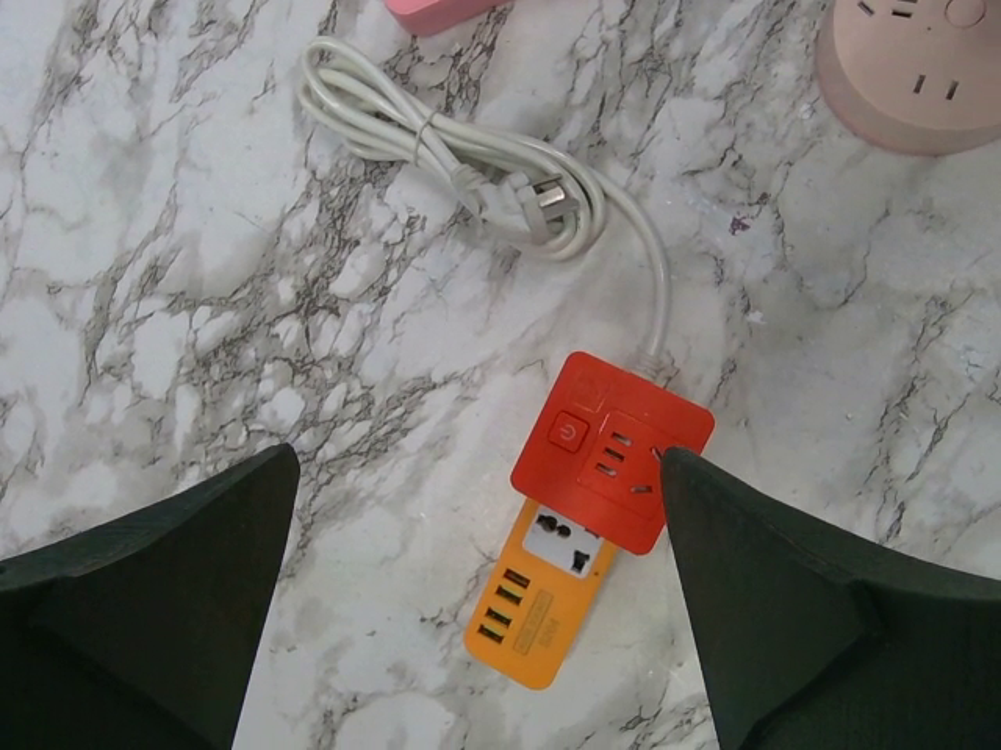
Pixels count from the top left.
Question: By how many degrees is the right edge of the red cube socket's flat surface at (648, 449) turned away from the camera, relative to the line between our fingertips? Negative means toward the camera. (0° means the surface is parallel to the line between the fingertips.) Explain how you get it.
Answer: Normal (right, down, forward): [-0.25, -0.05, -0.97]
Line between the fingertips: [1.00, 0.00, -0.01]
Result: -14

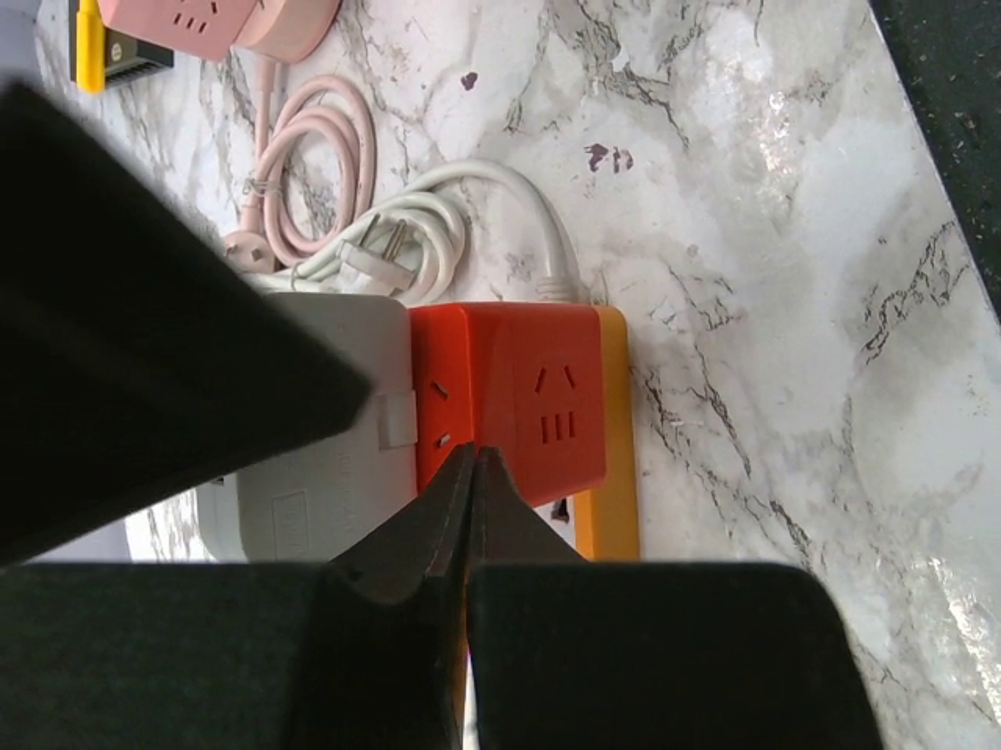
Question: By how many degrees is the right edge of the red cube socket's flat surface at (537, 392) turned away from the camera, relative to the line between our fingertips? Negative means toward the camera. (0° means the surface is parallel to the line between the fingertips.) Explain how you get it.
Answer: Normal (right, down, forward): [0.66, -0.02, -0.75]
Line between the fingertips: [1.00, 0.00, -0.01]
Result: 42

